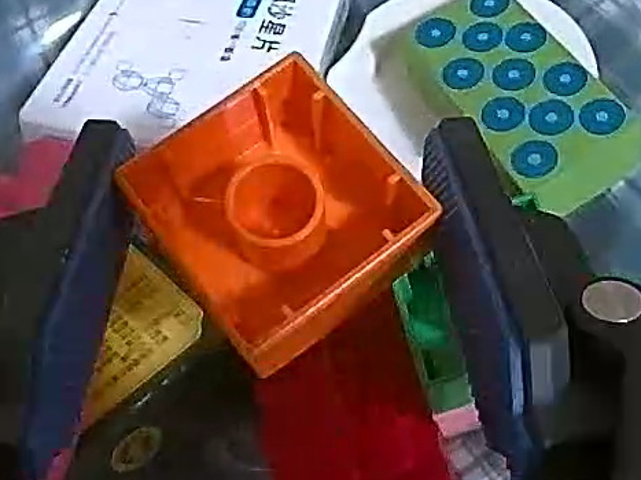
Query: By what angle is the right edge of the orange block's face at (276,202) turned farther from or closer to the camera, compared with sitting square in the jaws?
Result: 3 degrees closer.
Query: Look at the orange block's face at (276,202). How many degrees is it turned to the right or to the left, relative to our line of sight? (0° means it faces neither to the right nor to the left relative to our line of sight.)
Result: 4 degrees left.
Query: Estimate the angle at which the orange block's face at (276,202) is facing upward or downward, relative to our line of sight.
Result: 16 degrees up.
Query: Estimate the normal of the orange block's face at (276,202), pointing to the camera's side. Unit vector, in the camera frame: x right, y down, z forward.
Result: x=-0.02, y=-0.23, z=-0.97
